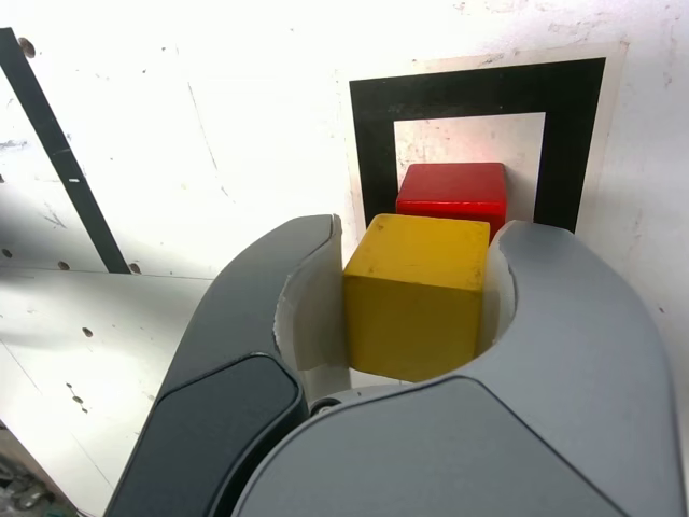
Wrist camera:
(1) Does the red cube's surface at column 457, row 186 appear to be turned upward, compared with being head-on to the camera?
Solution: Yep
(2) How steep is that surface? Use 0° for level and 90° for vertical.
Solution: 89 degrees
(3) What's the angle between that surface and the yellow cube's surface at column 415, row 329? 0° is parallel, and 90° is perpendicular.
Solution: 81 degrees
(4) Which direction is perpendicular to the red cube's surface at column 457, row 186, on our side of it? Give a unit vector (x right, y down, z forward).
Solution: x=-0.12, y=-0.83, z=-0.54
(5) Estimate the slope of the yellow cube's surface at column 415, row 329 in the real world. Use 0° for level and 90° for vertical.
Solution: 8 degrees
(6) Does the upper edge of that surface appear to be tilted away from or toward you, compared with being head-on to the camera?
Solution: Toward me
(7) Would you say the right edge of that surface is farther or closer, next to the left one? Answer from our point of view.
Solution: Closer
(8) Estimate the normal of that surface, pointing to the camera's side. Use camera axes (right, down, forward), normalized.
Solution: x=-0.31, y=0.41, z=-0.86
